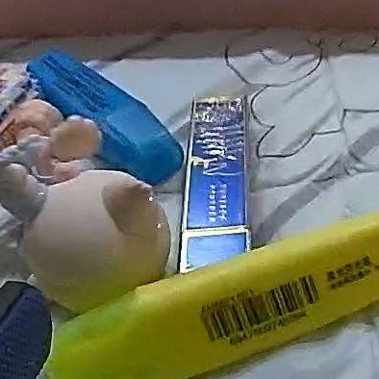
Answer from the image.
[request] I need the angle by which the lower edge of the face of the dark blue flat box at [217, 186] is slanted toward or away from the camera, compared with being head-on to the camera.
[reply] 46 degrees toward the camera
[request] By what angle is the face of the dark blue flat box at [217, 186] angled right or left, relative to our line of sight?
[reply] 12 degrees left
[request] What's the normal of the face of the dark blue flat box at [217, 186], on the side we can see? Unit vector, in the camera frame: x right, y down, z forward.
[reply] x=-0.18, y=-0.70, z=-0.69
